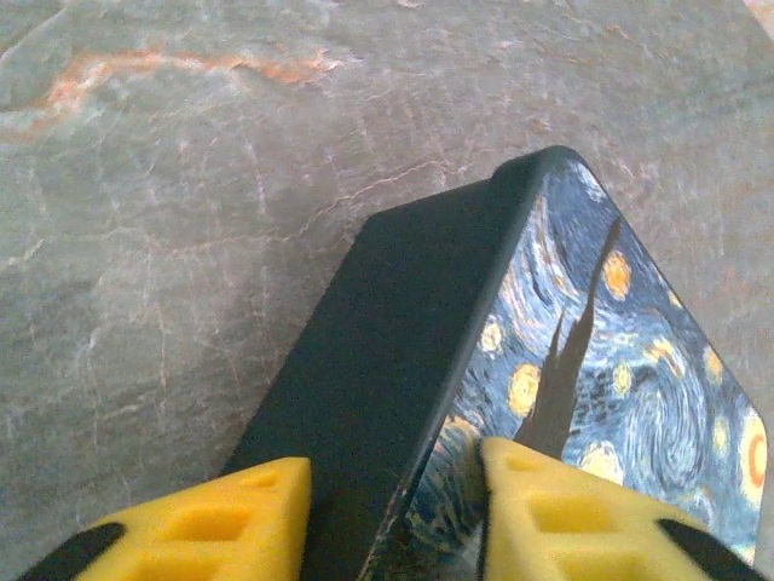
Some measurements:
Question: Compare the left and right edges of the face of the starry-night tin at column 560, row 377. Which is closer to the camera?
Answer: The left edge

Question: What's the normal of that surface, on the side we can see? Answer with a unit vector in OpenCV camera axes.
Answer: (0.59, -0.03, -0.81)

